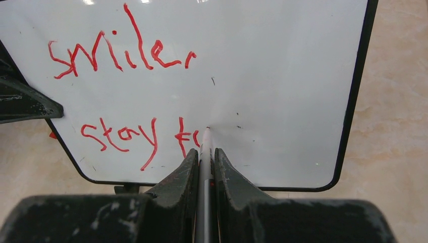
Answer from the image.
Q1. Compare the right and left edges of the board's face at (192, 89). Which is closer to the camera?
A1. Right

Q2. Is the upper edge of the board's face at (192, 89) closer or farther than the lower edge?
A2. Closer

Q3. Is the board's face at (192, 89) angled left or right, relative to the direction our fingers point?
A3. Left

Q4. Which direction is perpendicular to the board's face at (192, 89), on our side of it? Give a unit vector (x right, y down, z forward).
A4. x=-0.17, y=0.53, z=-0.83

